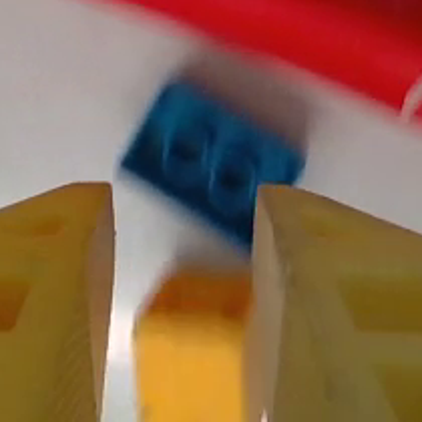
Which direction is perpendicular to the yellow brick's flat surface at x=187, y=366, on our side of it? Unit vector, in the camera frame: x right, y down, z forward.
x=-0.12, y=0.36, z=-0.92

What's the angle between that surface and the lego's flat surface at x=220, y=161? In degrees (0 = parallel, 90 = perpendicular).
5°

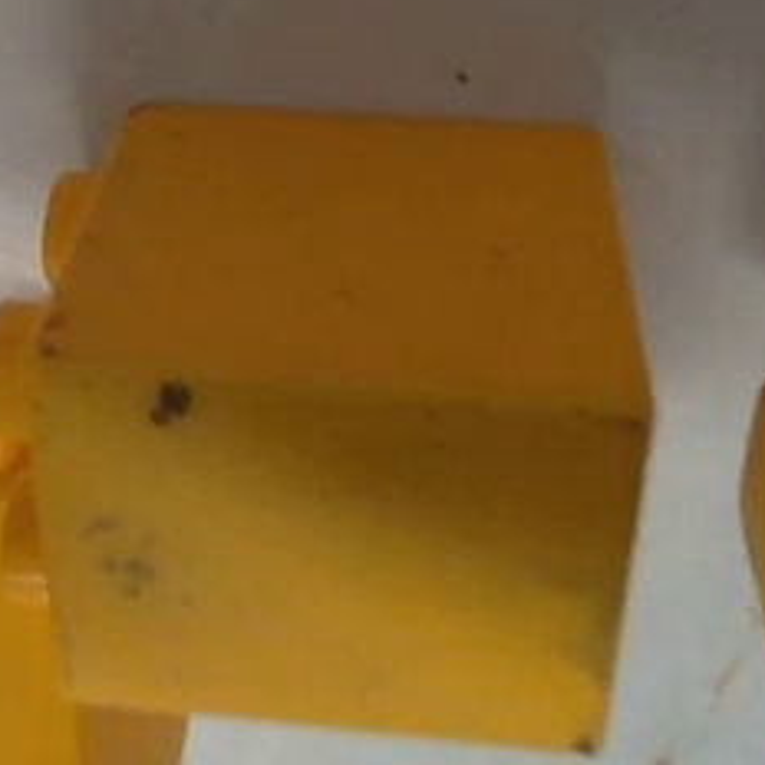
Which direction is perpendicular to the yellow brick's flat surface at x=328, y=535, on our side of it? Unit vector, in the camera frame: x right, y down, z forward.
x=-0.05, y=0.66, z=-0.75

